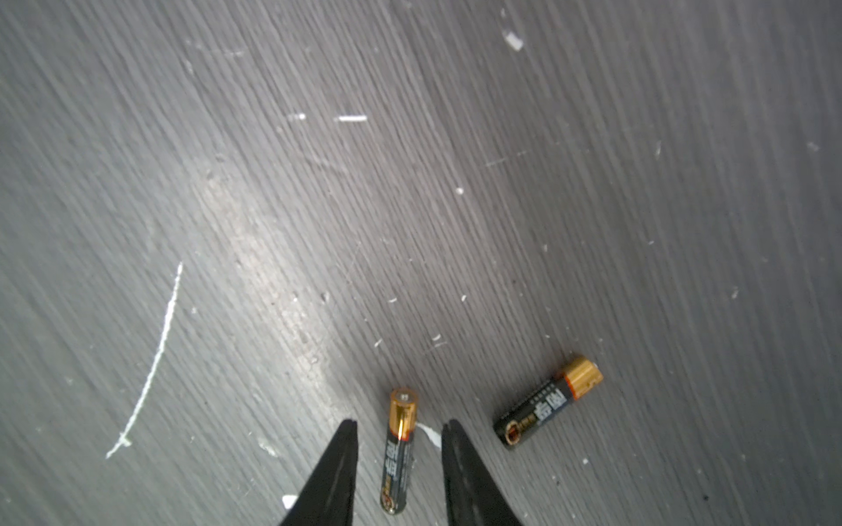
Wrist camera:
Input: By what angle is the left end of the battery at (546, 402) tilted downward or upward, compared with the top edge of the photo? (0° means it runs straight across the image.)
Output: 40° down.
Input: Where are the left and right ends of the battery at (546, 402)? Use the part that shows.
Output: (500, 440) and (594, 363)
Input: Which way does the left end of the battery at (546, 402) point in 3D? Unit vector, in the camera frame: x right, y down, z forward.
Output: x=-0.76, y=0.65, z=0.01
